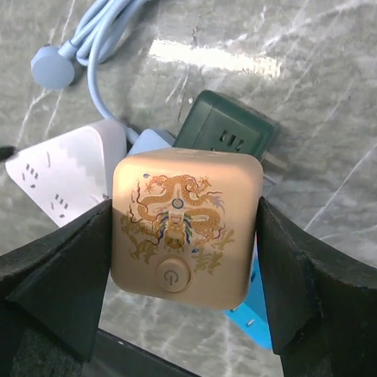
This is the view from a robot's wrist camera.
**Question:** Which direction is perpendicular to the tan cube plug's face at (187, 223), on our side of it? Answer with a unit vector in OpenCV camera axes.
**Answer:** [-0.16, 0.12, -0.98]

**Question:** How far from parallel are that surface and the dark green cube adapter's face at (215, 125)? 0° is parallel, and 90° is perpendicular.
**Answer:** 13 degrees

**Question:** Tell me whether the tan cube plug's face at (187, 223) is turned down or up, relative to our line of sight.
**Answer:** down

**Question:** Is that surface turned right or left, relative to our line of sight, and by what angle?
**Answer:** 10 degrees left

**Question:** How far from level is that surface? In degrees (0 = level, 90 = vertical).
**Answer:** 13 degrees

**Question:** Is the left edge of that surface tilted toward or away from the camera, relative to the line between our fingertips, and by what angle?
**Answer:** 7 degrees away

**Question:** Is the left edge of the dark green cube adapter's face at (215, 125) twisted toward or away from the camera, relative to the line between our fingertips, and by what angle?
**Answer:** 20 degrees away

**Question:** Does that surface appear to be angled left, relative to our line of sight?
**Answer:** yes

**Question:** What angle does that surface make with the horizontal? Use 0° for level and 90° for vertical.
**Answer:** 1 degree

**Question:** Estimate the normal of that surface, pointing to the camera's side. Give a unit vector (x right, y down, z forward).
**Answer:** [-0.37, 0.18, -0.91]

